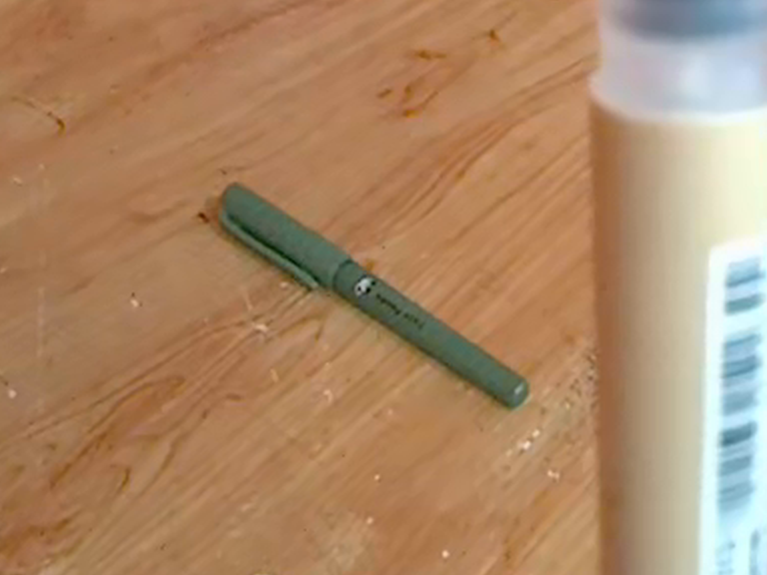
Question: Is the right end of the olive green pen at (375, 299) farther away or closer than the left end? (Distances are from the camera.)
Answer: Closer

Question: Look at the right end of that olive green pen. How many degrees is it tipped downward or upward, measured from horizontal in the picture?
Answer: Downward by 33 degrees

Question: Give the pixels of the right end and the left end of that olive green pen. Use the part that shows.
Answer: (526, 398) and (220, 198)

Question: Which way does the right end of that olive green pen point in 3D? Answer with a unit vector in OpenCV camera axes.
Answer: (0.78, 0.48, -0.39)

